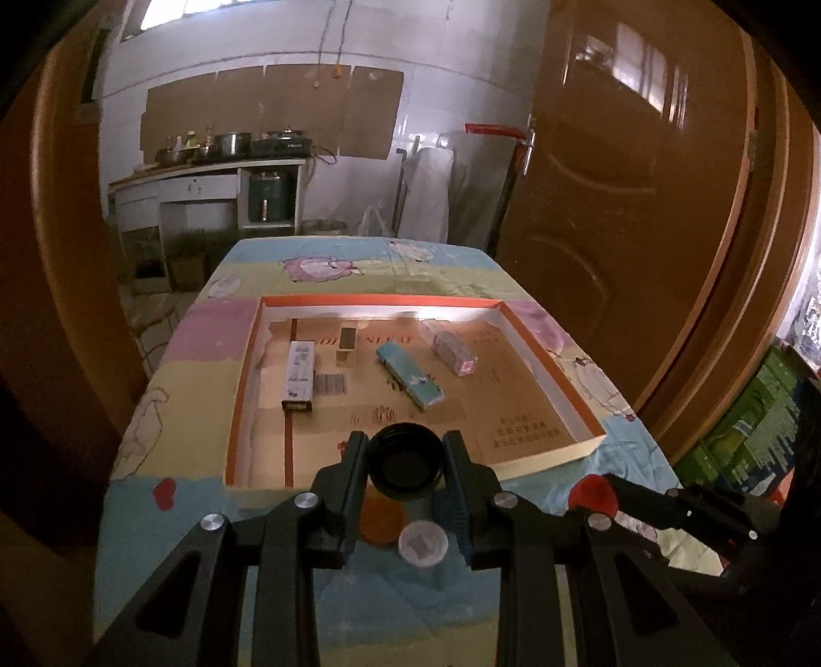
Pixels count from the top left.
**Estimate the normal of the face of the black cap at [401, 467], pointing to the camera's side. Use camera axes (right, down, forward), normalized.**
(0.04, -0.63, -0.77)

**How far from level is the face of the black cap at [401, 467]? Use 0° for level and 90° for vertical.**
18 degrees

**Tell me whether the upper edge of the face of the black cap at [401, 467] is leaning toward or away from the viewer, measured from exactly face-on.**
away

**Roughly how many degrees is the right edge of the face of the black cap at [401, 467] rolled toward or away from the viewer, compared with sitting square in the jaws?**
away by 1 degree

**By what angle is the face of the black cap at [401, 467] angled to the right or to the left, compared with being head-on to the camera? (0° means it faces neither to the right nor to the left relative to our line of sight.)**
right by 1 degree

